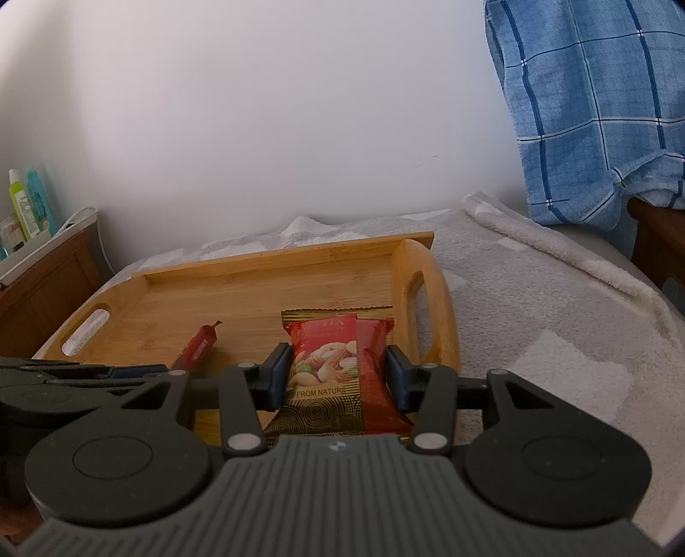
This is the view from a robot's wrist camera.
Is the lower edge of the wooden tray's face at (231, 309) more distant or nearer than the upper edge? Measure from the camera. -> Nearer.
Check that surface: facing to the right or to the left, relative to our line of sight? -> Left.
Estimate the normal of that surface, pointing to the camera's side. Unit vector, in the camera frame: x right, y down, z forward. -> (-0.19, -0.84, -0.51)
